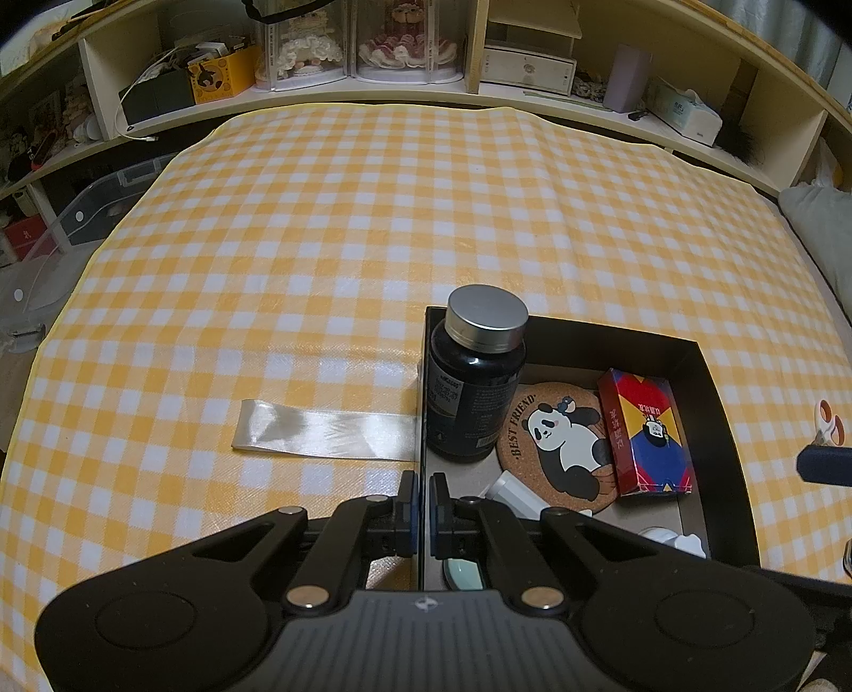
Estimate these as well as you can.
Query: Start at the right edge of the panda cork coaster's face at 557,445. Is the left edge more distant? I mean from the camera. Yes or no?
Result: No
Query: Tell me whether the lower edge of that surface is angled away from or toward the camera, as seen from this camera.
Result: Toward
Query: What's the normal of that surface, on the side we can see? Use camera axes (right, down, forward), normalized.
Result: x=0.09, y=-0.63, z=-0.77
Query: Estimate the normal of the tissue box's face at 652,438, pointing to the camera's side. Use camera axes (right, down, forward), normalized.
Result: x=0.28, y=-0.60, z=-0.75
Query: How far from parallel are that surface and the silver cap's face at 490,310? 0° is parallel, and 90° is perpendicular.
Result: 13°
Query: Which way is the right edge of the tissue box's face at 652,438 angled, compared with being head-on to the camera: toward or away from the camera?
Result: Away
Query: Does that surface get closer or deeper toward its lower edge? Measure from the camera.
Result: Closer
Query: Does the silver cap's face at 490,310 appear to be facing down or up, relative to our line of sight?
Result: Up
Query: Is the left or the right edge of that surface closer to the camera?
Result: Left
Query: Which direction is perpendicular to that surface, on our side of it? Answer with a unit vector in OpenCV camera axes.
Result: x=0.09, y=-0.70, z=-0.71
